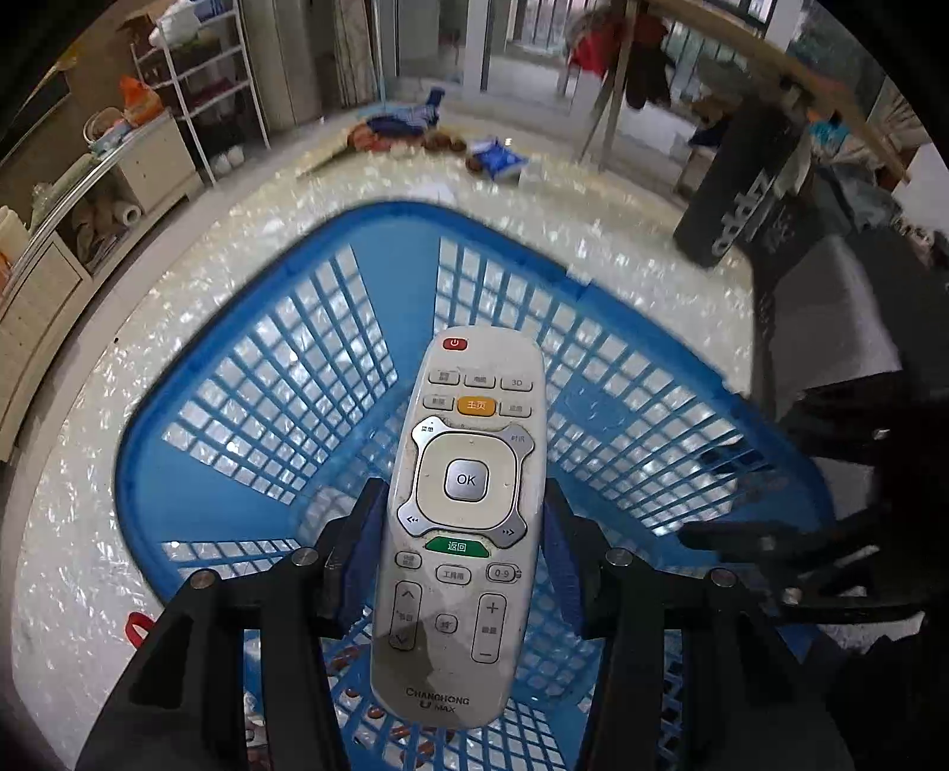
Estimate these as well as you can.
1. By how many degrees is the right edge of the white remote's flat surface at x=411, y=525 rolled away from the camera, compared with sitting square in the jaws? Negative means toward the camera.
-1
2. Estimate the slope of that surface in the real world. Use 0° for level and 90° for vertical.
3°
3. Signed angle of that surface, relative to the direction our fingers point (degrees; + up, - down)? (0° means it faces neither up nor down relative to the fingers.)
40
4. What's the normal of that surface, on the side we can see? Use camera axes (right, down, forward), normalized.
(0.01, -0.44, -0.90)
